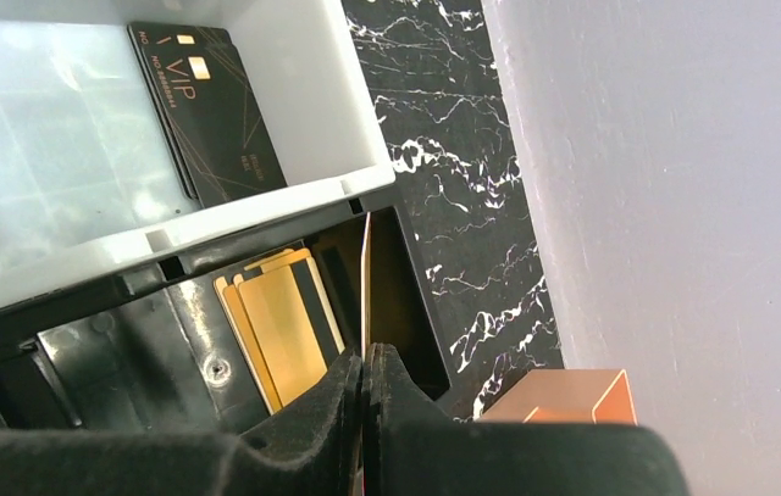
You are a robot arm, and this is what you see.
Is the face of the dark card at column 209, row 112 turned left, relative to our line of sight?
No

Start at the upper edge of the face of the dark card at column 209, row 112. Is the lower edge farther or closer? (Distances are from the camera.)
Closer

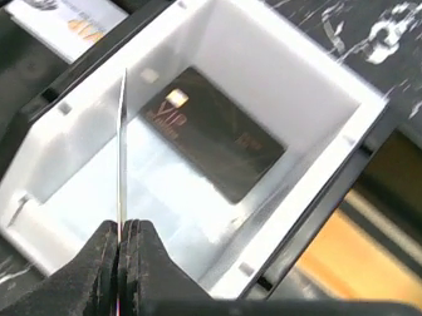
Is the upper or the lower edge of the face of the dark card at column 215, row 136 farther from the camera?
The upper edge

